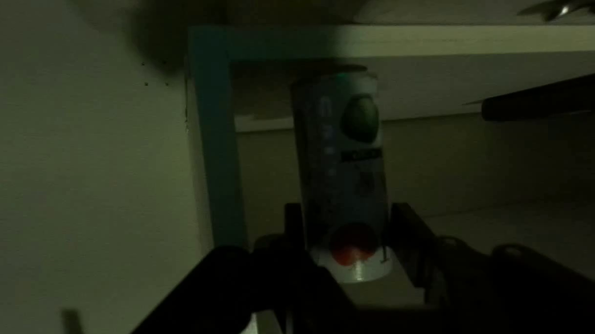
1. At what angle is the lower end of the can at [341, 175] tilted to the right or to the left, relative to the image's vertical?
right by 6 degrees
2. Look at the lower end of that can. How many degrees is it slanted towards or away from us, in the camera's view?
away by 4 degrees
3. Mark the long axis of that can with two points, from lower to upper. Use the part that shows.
[352, 282] and [329, 68]
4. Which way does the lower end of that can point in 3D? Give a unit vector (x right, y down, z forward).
[0.11, 0.99, 0.02]
